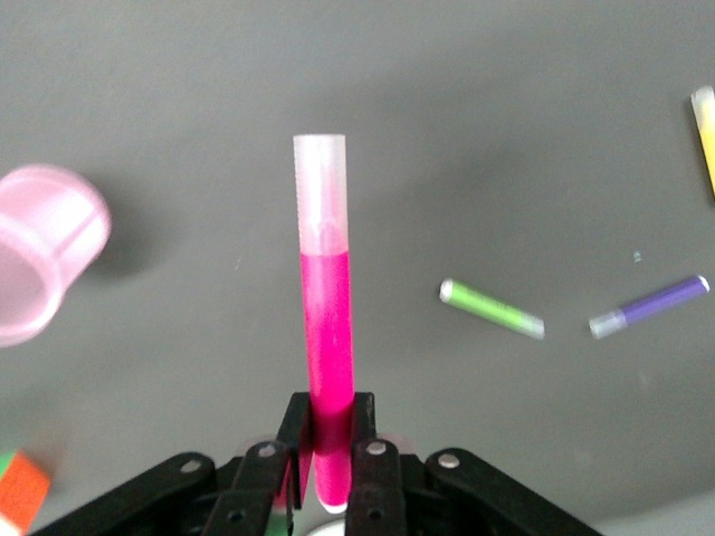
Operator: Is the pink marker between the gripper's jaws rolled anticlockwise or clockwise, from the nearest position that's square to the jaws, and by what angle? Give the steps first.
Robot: Ends: lower (335,512); upper (319,135)
Axis, upper to lower (right, down, forward): (0.02, 0.96, 0.28)
Fingers: (0.01, -0.08, 1.00)
Result: 0°
